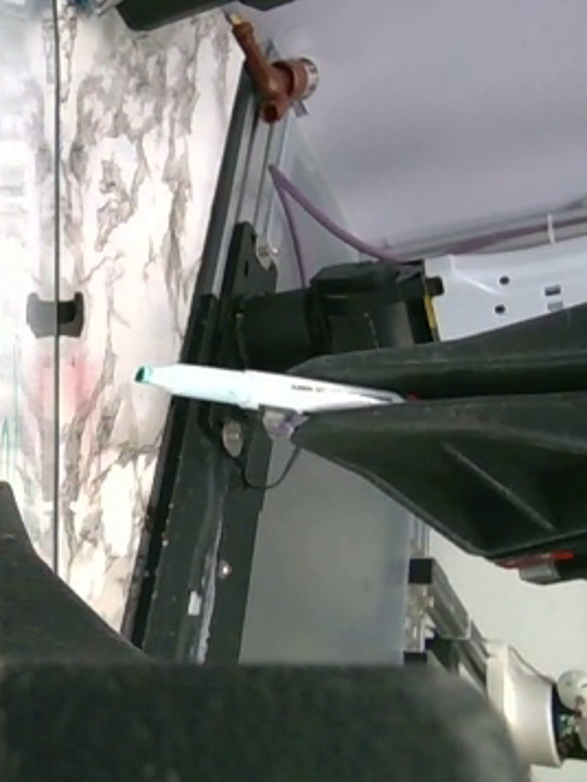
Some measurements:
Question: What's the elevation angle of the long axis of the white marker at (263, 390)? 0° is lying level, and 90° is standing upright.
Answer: 43 degrees

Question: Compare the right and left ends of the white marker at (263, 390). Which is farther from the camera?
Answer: right

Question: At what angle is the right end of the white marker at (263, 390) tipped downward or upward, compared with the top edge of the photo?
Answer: 6 degrees down

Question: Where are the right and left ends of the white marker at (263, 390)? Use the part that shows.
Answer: (401, 404) and (136, 377)

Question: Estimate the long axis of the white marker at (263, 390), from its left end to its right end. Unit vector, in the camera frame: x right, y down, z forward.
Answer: (0.90, 0.10, 0.42)

